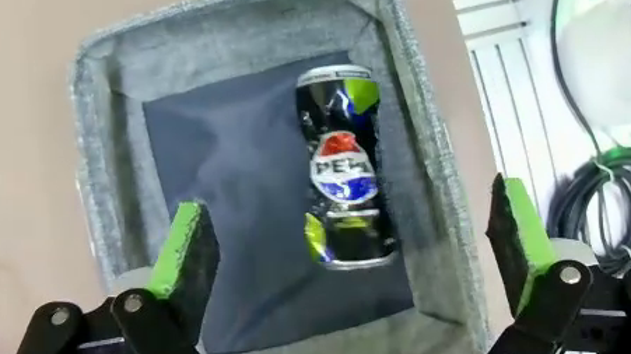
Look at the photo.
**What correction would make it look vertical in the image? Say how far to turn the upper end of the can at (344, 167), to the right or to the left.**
Turn it 5 deg to the right.

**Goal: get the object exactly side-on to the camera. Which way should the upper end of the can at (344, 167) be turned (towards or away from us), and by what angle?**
0 deg.

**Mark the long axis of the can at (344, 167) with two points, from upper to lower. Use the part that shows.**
(334, 65) and (352, 269)

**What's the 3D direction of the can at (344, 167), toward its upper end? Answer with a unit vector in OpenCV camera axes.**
x=-0.09, y=-1.00, z=-0.01

